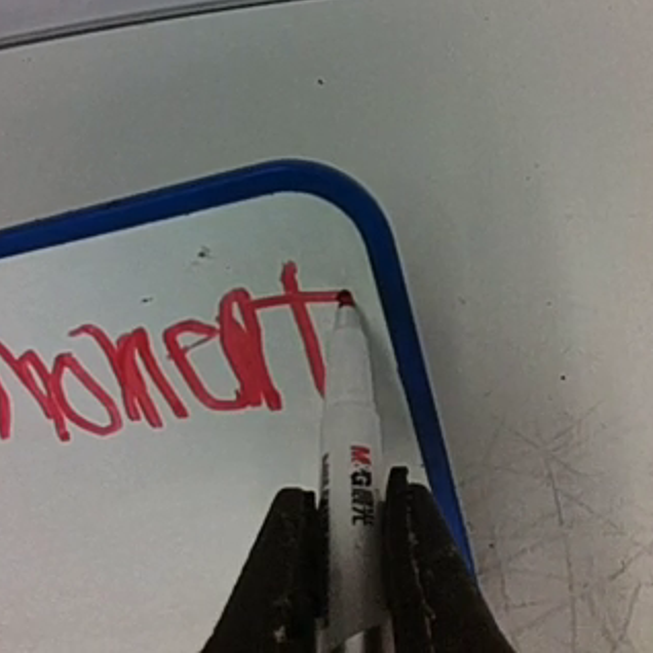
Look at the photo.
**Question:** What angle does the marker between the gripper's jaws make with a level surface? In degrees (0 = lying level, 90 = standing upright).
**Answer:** 30 degrees

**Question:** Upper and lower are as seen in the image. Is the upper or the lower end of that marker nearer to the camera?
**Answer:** Lower

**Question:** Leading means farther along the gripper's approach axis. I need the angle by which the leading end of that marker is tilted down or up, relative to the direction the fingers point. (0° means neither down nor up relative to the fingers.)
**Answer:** 10 degrees down

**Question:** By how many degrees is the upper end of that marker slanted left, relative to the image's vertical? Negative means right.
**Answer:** 1

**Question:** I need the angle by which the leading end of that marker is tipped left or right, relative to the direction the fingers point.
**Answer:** 1 degree left

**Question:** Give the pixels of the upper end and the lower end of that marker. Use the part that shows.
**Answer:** [346, 292] and [354, 652]

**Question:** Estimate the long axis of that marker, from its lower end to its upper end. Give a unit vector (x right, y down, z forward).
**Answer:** x=0.02, y=-0.49, z=0.87

